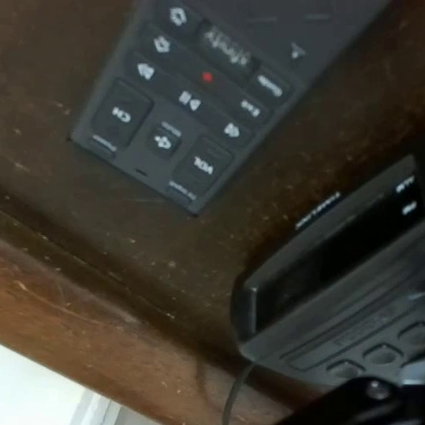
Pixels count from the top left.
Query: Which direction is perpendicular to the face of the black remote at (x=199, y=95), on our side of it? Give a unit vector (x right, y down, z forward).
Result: [-0.25, 0.66, -0.71]
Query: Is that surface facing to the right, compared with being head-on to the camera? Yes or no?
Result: no
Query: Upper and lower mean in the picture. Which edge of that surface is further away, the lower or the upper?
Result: lower
